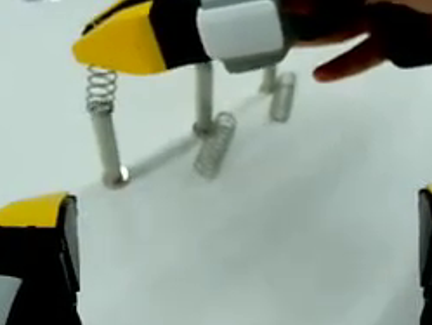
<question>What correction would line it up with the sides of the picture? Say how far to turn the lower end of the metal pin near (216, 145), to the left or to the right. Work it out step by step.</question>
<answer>Ends: lower (201, 176); upper (230, 114)
Result: Turn it to the right by 25°.</answer>
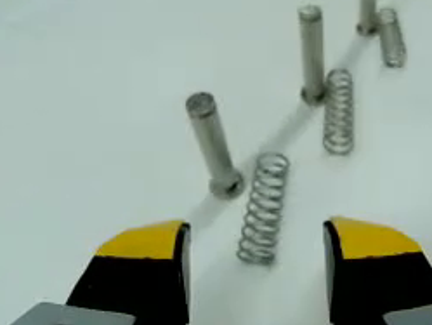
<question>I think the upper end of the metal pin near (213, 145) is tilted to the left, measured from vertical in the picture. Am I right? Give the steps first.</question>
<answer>Ends: upper (197, 92); lower (231, 197)
Result: Yes.</answer>
